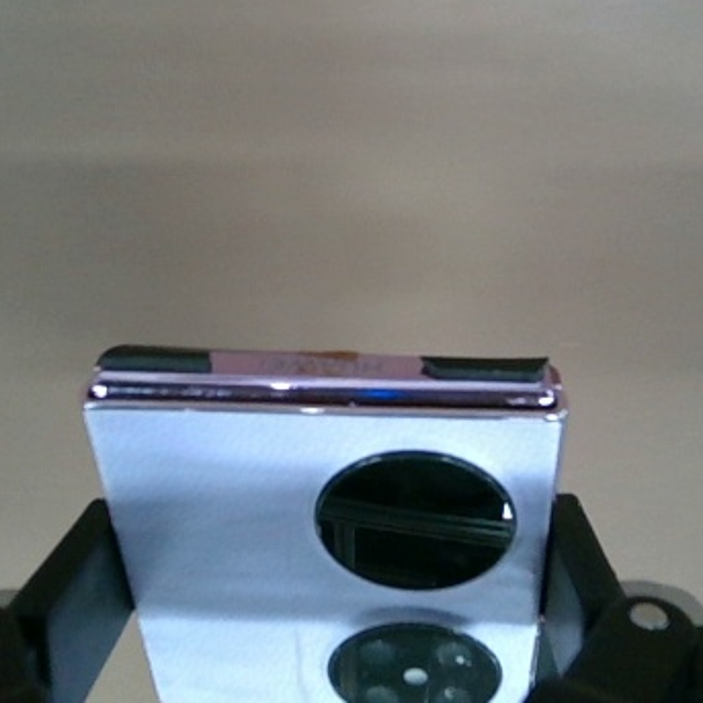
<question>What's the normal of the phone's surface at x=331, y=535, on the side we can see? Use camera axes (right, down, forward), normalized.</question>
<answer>x=-0.11, y=0.58, z=-0.81</answer>
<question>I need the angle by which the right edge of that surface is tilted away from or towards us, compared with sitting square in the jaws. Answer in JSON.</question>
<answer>{"direction": "towards", "degrees": 5}</answer>
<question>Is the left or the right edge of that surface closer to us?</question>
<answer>Right</answer>
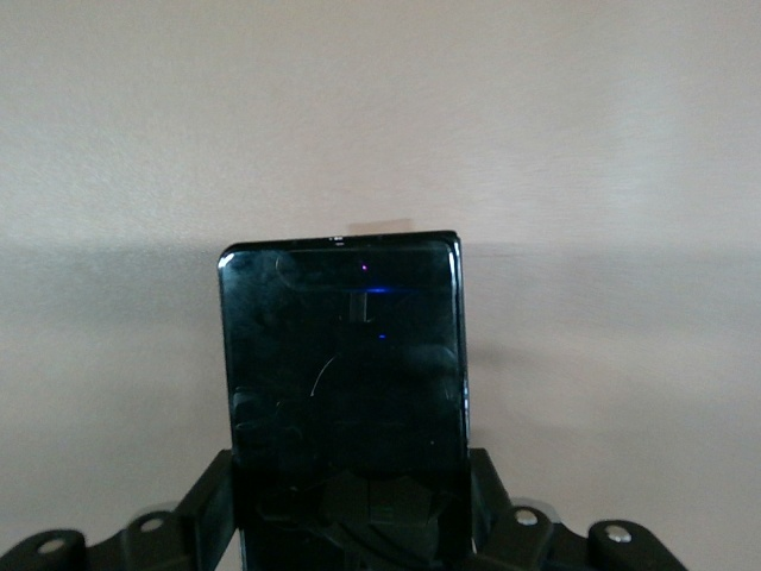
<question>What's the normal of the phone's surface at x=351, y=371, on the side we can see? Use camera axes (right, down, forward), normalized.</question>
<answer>x=-0.05, y=0.09, z=-0.99</answer>
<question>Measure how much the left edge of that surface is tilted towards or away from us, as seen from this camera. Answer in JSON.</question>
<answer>{"direction": "away", "degrees": 7}</answer>
